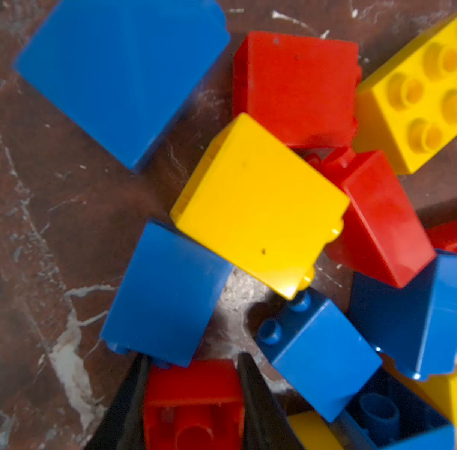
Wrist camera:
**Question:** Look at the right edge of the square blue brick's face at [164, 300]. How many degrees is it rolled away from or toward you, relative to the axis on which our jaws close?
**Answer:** Away from me by 7°

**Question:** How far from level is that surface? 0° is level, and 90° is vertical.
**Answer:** 2°

